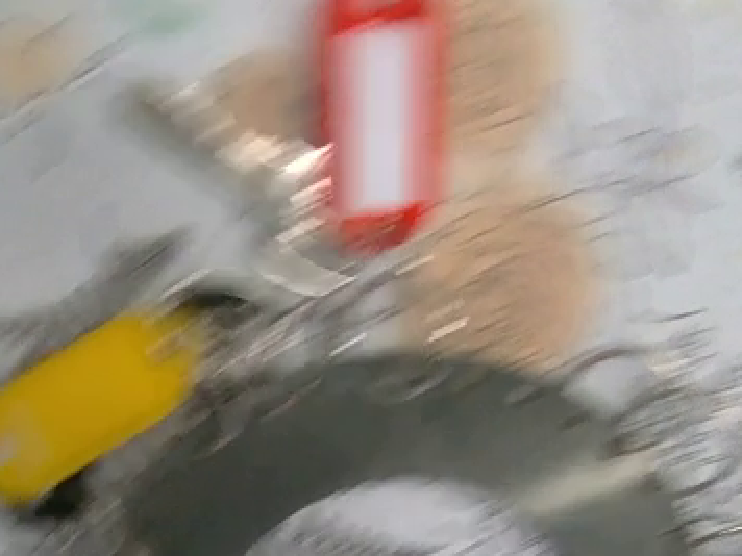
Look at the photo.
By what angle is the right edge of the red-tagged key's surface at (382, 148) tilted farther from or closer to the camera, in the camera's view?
farther from the camera by 20 degrees
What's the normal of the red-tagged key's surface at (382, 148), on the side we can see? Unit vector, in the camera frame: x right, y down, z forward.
x=0.33, y=0.07, z=-0.94
